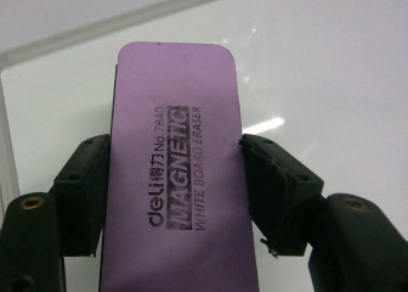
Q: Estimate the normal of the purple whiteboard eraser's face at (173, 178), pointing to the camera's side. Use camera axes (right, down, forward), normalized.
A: (0.21, -0.36, -0.91)
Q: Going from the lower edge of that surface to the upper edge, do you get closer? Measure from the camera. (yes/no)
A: No
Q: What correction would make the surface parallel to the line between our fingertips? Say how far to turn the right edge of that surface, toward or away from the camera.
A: Turn it 1° toward the camera
